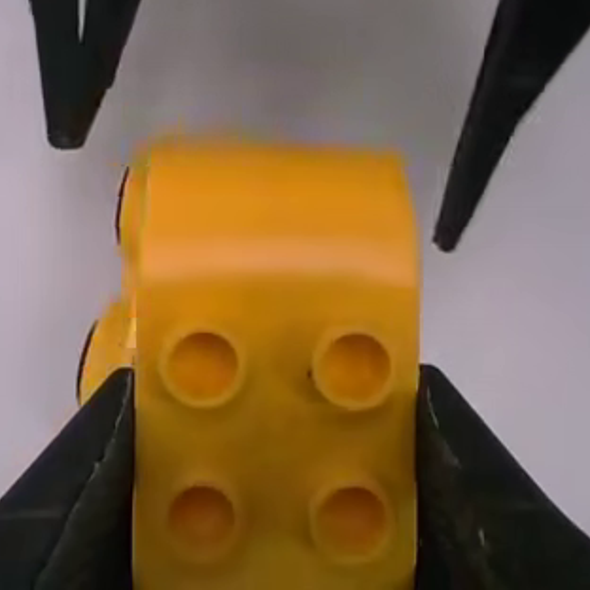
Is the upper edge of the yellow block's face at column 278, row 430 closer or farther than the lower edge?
Closer
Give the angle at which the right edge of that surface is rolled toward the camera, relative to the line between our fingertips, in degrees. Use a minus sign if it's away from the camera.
0
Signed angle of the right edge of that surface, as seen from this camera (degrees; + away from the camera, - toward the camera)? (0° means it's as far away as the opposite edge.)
2
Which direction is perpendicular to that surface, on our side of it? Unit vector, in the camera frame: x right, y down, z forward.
x=0.05, y=0.10, z=-0.99
